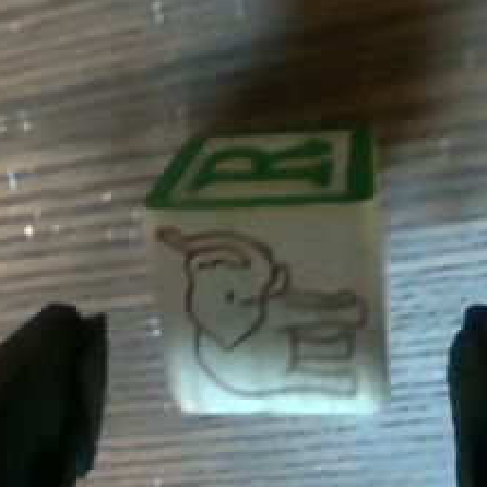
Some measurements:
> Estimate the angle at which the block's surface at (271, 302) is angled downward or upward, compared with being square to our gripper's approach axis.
13 degrees up.
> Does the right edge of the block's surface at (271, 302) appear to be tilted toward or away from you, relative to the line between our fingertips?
Toward.
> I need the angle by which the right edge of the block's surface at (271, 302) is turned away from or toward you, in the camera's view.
8 degrees toward.
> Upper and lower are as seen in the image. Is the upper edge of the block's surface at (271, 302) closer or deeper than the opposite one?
Closer.
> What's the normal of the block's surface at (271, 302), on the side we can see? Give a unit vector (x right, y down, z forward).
(-0.16, 0.41, -0.90)
